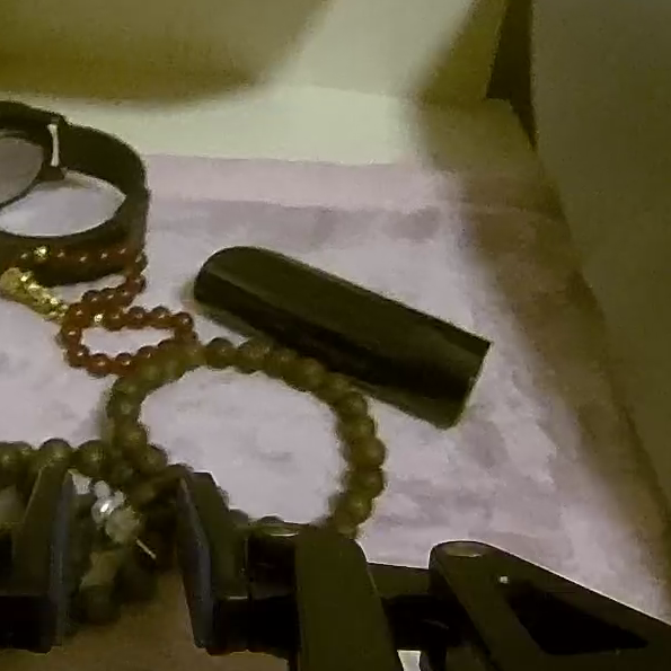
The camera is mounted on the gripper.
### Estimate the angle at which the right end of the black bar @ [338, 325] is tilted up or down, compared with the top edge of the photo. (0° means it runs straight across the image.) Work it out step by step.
Ends: right [474, 389]; left [201, 263]
Result: 25° down

